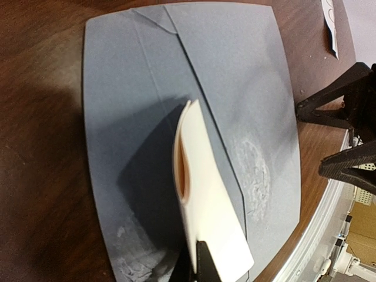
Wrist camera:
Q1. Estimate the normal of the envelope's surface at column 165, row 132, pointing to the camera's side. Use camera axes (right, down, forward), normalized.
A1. x=0.57, y=0.12, z=-0.81

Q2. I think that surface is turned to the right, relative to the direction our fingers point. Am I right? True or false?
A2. True

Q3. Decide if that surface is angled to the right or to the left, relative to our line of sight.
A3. Right

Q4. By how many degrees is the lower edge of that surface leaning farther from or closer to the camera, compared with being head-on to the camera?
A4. 5 degrees farther

